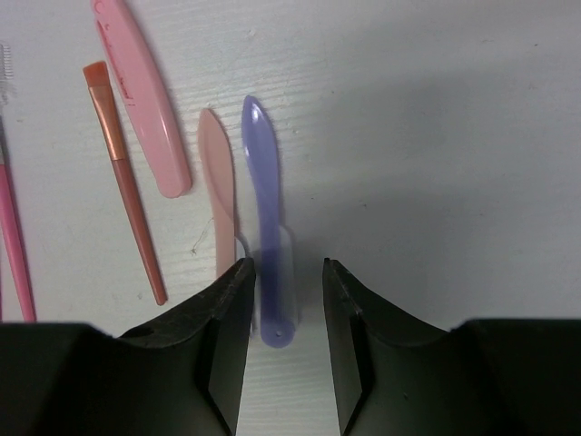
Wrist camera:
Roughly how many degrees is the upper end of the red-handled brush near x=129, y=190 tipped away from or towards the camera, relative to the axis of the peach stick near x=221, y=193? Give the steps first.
Ends: upper x=92, y=62; lower x=163, y=304
Axis, lower to upper (right, down, forward): (-0.18, -0.95, -0.24)
Other ends: upper x=211, y=108; lower x=231, y=274
Other axis, lower to upper: (-0.07, -0.96, -0.25)
Result: 3 deg away
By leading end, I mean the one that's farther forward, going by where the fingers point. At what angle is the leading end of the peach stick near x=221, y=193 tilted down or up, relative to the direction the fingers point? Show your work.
Ends: upper x=211, y=108; lower x=231, y=274
Axis, lower to upper (right, down, forward): (-0.07, -0.96, -0.25)
Fingers: (0.00, -0.76, 0.65)
Result: 56 deg up
